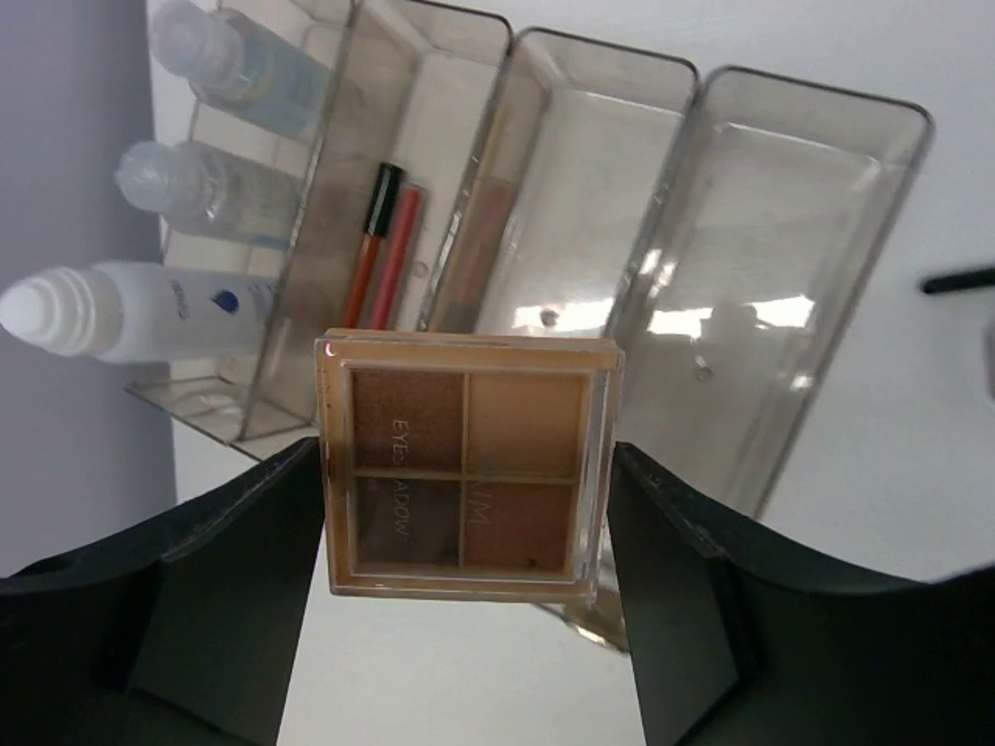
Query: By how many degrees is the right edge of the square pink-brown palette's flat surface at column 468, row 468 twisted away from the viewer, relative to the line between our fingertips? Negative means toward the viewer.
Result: 0
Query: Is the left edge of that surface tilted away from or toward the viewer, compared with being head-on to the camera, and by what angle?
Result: 3 degrees away
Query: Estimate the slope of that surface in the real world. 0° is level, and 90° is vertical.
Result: 24 degrees
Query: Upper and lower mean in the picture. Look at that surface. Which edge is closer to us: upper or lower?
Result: upper
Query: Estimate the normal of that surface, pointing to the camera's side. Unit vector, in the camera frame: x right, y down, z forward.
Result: x=0.00, y=0.30, z=-0.95
